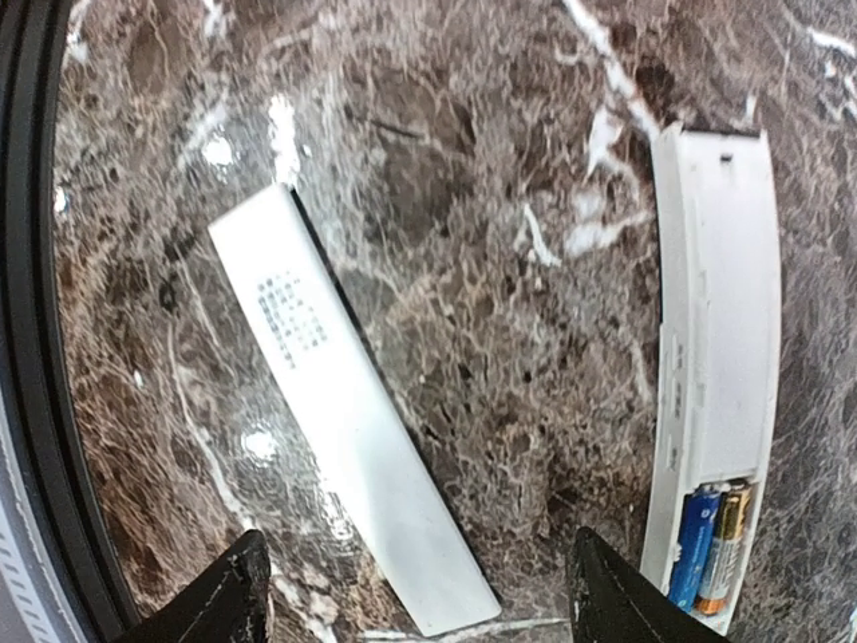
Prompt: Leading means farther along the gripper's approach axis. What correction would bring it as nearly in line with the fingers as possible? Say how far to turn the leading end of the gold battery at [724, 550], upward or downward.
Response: turn it down by 68 degrees

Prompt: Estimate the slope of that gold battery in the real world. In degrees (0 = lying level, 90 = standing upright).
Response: 1 degree

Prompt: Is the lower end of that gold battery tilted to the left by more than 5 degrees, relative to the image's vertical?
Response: yes

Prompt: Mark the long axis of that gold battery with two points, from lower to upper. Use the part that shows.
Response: [707, 614] and [737, 485]

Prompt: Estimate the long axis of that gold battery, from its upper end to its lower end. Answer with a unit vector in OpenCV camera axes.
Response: [0.03, 1.00, 0.06]

